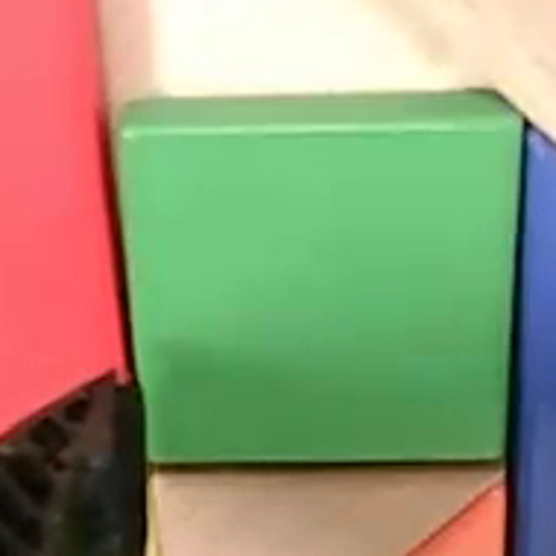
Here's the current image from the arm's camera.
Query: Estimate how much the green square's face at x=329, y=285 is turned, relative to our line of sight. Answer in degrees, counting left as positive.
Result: 0
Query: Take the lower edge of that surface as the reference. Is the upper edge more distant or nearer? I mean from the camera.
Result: Nearer
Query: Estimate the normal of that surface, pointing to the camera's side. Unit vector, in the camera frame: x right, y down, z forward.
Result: x=-0.04, y=0.44, z=-0.90
